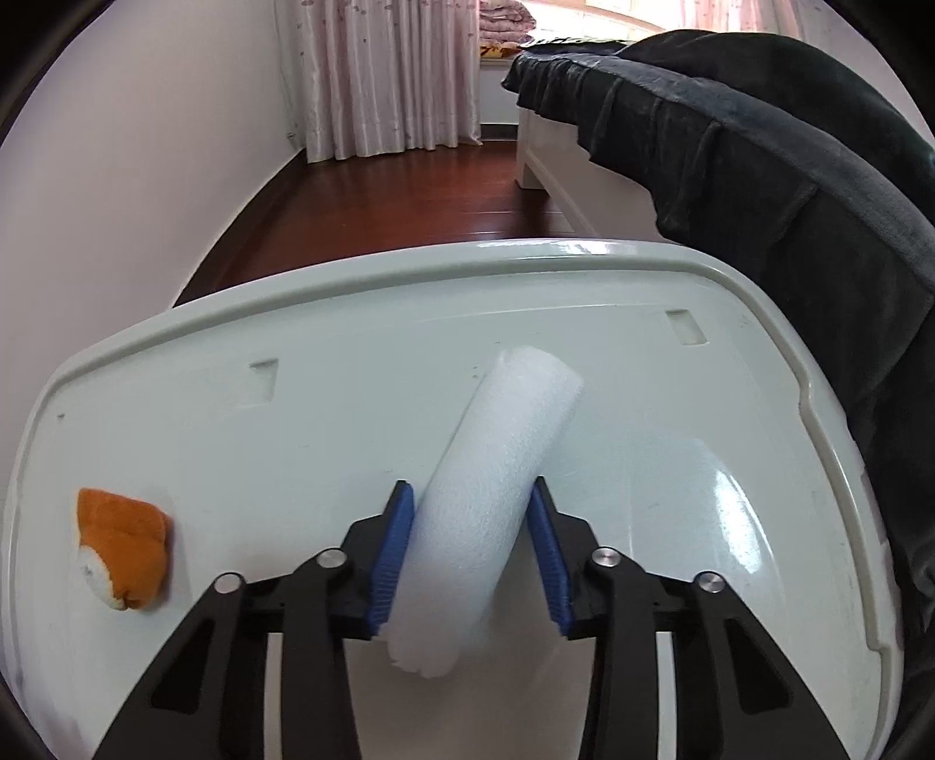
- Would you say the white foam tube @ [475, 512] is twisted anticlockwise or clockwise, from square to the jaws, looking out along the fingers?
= clockwise
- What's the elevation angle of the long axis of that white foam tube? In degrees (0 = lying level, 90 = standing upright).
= 11°
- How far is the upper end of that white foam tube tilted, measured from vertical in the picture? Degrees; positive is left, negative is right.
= -22
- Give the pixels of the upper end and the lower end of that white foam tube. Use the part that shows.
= [537, 349] and [406, 670]
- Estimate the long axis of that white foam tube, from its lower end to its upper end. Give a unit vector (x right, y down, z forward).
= [0.37, -0.84, 0.39]
